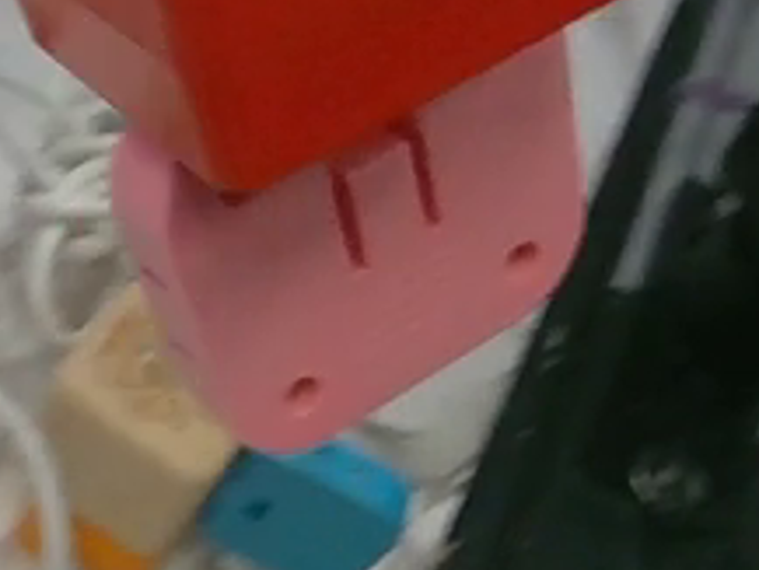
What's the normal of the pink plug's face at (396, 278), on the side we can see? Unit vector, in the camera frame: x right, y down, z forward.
[0.55, 0.40, -0.73]

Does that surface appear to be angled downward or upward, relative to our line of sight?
Downward.

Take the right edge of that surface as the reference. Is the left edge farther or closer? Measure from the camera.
Closer.

